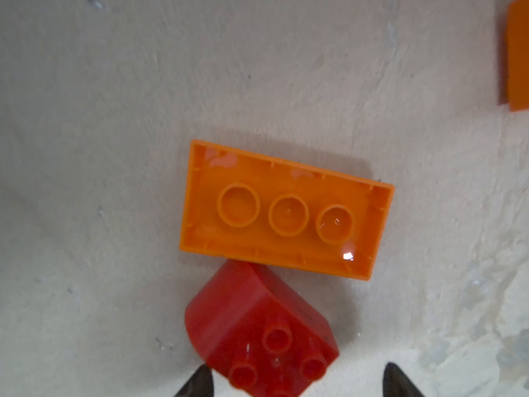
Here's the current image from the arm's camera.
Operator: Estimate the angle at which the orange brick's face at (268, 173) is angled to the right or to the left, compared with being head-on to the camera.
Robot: to the left by 1 degree
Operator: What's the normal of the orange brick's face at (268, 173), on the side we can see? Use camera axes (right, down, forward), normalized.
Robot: x=-0.03, y=0.12, z=-0.99
